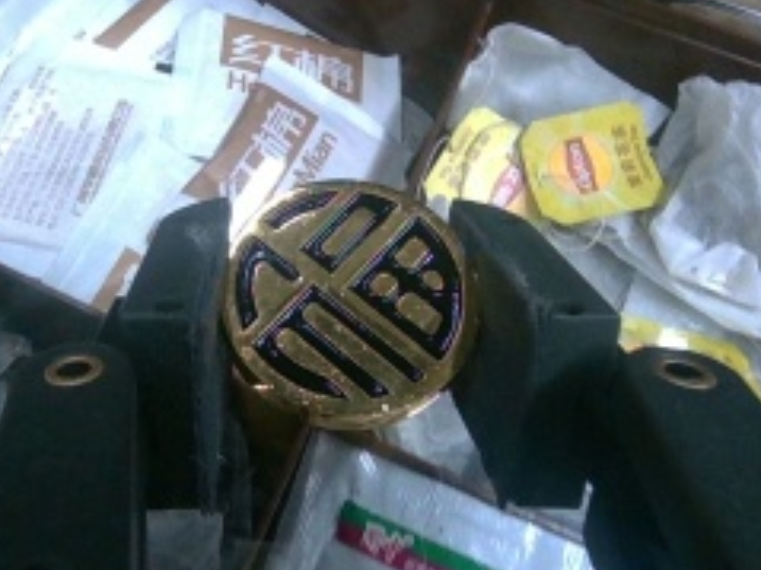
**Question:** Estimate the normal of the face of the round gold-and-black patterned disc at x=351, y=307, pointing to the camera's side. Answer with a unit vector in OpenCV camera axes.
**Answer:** [0.10, -0.35, -0.93]

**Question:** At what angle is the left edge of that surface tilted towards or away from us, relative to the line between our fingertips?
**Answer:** away by 2 degrees

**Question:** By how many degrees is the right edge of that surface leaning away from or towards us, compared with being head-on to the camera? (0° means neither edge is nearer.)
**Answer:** away by 4 degrees

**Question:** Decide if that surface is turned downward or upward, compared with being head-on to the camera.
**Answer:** up

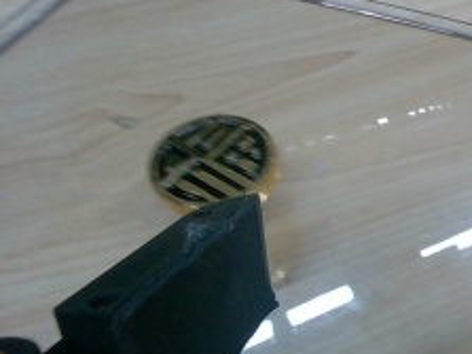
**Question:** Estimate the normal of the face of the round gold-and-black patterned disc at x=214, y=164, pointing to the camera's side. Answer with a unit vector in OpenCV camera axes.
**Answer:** [-0.25, -0.54, -0.81]

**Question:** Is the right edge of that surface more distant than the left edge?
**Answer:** no

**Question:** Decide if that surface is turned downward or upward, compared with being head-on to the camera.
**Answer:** up

